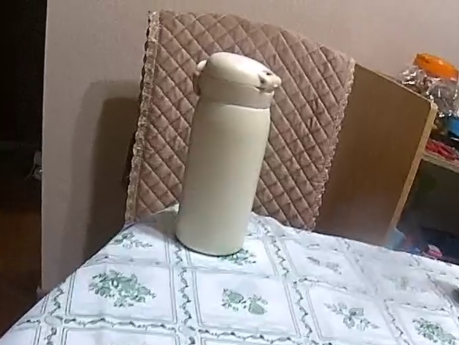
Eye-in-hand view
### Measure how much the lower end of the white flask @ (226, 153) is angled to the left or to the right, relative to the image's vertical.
left by 8°

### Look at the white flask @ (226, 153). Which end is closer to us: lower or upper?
upper

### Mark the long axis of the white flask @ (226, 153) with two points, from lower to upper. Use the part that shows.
(211, 254) and (238, 54)

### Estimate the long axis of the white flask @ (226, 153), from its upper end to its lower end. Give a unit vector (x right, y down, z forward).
[-0.15, 0.94, 0.32]

